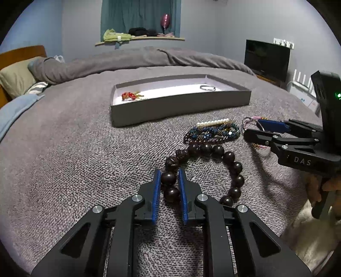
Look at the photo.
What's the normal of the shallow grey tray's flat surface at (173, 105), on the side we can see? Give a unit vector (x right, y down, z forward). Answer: (0.36, 0.55, -0.76)
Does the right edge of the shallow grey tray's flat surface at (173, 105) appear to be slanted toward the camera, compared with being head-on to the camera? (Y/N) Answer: N
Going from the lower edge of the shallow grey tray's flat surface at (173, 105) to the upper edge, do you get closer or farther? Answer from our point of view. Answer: Closer.
